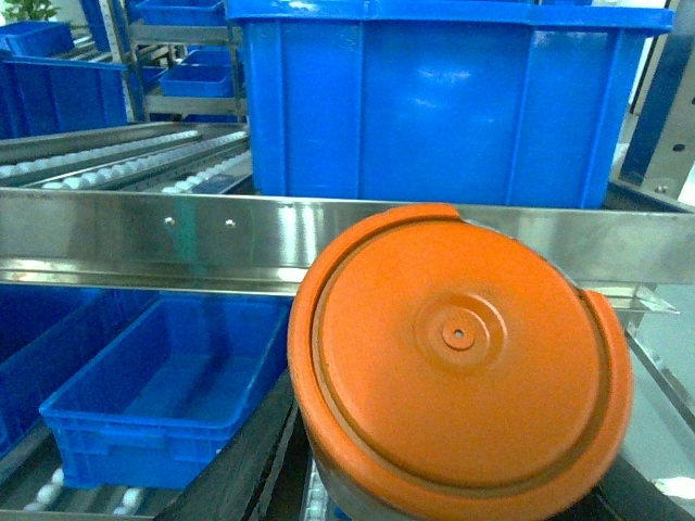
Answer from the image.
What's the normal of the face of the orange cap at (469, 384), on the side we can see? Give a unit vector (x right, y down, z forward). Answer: x=-0.02, y=-0.23, z=-0.97
